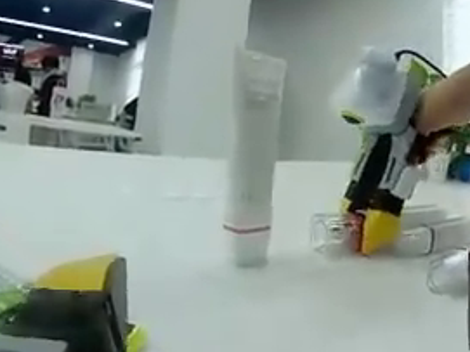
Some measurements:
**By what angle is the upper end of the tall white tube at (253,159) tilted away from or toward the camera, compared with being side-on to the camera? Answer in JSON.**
{"direction": "toward", "degrees": 6}

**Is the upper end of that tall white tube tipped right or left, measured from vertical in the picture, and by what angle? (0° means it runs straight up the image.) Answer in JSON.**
{"direction": "right", "degrees": 4}

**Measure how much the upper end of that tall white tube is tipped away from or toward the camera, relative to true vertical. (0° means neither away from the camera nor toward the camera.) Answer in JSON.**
{"direction": "none", "degrees": 0}

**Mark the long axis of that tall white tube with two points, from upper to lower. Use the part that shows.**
(261,51) and (247,266)

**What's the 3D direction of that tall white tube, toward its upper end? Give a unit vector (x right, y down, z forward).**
(0.07, -0.99, -0.14)

